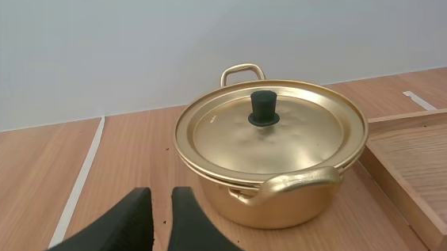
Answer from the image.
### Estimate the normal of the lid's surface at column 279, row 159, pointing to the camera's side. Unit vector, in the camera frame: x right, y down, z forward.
x=-0.11, y=-0.84, z=-0.53

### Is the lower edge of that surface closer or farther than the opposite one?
closer

